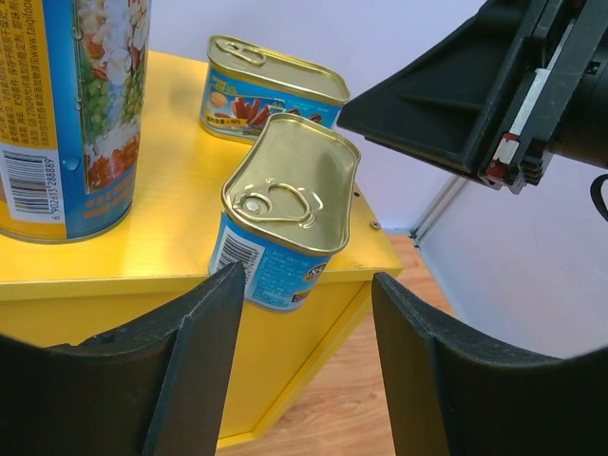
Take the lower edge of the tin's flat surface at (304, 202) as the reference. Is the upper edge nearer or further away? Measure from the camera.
Further away
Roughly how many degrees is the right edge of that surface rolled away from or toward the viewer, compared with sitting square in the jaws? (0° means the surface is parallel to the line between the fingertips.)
Away from the viewer by 21°
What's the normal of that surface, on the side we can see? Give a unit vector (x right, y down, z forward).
(0.35, -0.68, -0.64)
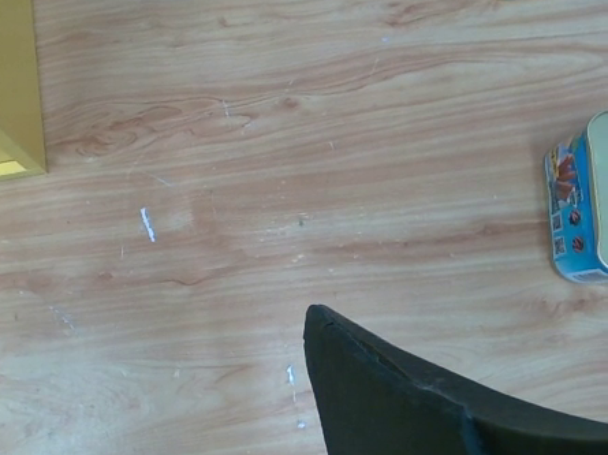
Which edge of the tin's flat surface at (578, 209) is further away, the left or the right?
The left edge
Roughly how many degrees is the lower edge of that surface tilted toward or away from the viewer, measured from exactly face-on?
Toward the viewer by 3°
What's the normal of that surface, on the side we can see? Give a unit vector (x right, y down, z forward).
(-0.99, -0.01, -0.14)
